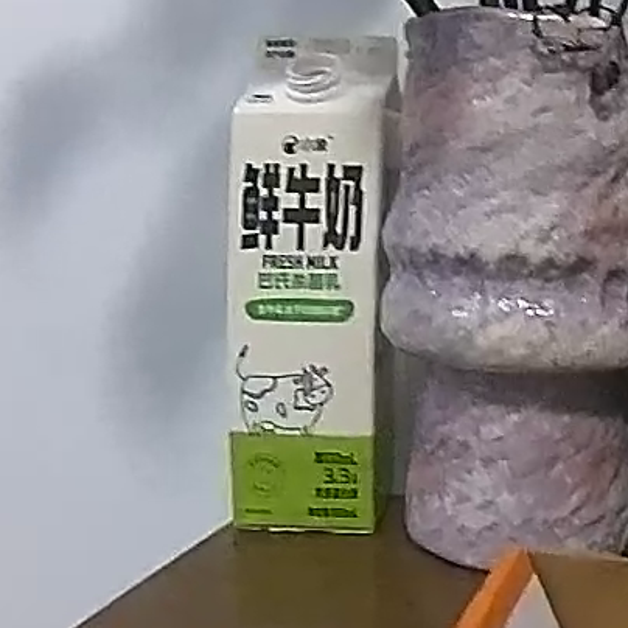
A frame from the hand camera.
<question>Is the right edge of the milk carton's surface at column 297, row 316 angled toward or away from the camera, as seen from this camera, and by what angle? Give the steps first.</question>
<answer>Normal (right, down, forward): x=-0.23, y=0.14, z=-0.96
Result: 14° toward</answer>
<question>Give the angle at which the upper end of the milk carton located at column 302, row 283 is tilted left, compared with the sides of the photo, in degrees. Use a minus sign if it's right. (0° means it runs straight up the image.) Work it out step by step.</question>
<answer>Ends: upper column 318, row 35; lower column 300, row 532
Result: -2</answer>
